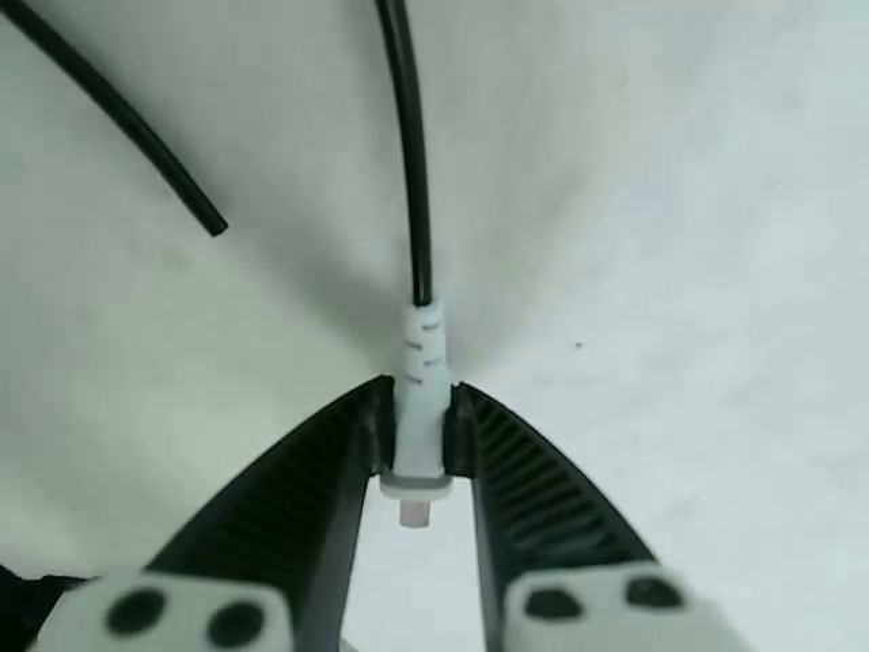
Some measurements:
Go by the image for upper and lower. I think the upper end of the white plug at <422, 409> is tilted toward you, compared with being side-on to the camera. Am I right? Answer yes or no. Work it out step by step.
Ends: upper <430, 299>; lower <414, 526>
Axis, lower to upper (right, down, forward): x=0.07, y=-0.91, z=-0.41
Result: yes
